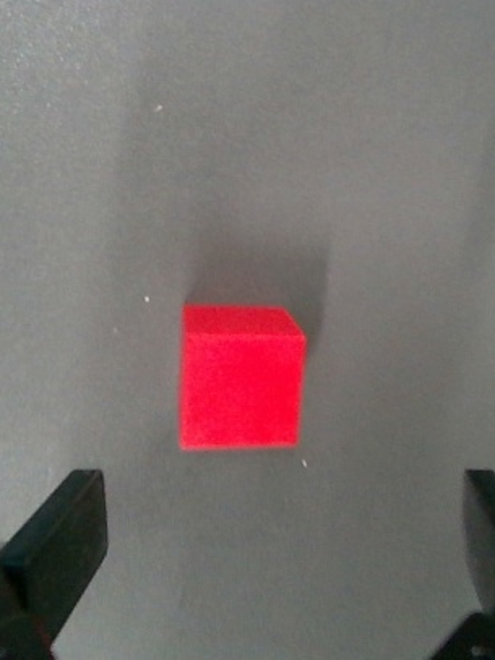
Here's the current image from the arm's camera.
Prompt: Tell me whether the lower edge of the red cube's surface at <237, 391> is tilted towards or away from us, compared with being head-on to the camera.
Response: Away

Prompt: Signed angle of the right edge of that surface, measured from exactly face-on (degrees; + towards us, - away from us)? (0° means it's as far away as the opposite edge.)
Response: -8

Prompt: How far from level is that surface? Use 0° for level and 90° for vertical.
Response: 1°

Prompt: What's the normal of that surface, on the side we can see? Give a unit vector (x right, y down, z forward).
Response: x=0.14, y=0.30, z=-0.94

